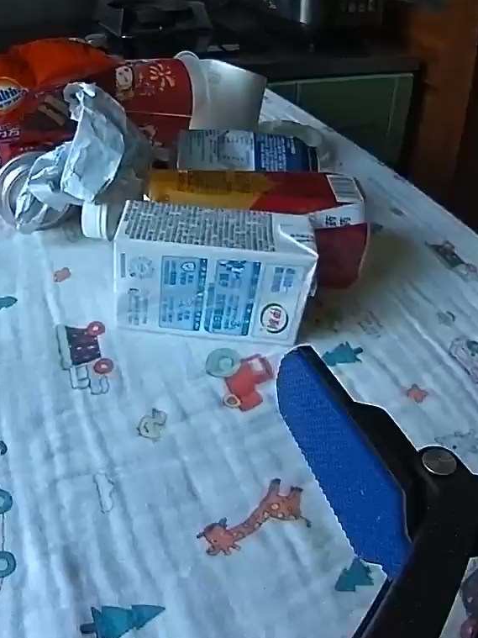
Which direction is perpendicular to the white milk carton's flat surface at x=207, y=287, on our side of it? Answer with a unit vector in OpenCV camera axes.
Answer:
(0.01, 0.69, -0.73)
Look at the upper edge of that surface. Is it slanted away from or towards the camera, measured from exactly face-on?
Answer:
Towards the camera.
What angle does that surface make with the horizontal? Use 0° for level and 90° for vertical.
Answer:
89°.
